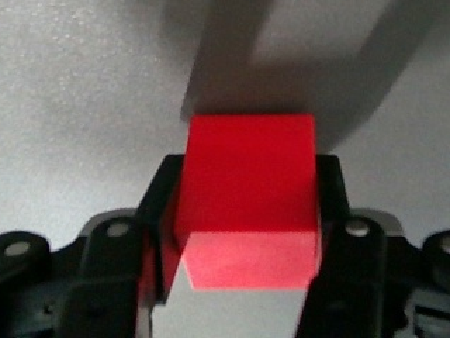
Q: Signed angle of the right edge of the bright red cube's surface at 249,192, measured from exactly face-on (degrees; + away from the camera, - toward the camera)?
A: -2
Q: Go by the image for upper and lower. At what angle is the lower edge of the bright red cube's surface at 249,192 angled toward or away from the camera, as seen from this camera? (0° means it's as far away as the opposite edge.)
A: toward by 32 degrees
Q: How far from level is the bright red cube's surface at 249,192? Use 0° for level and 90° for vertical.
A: 88 degrees
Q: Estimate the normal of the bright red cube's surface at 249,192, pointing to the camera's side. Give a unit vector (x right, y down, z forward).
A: x=-0.06, y=-0.56, z=-0.82
